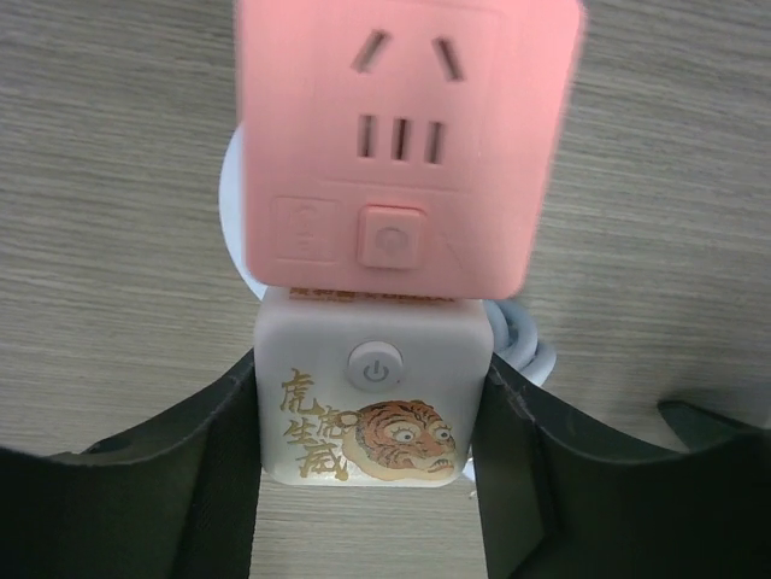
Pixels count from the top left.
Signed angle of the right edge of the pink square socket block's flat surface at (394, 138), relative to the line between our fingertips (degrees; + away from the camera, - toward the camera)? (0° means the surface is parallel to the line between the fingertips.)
2
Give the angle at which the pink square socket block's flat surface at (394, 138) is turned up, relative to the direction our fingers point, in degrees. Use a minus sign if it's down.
25
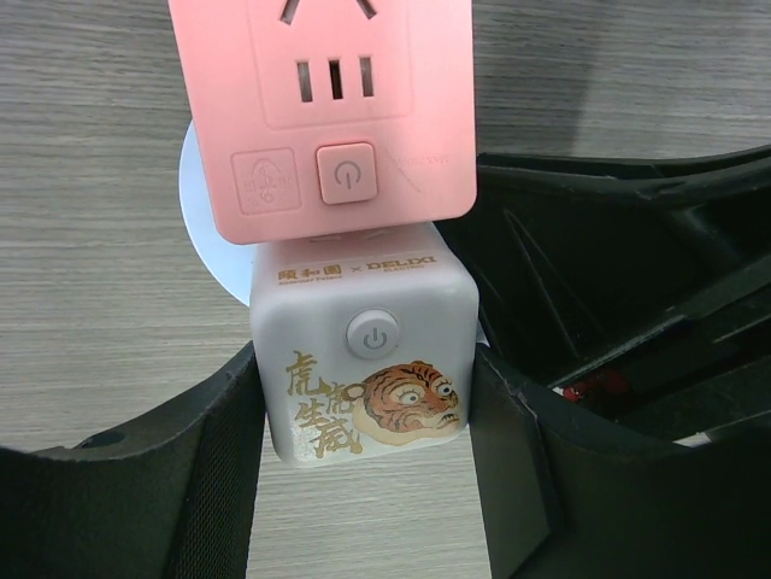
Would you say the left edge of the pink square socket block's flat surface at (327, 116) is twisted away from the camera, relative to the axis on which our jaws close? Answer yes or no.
no
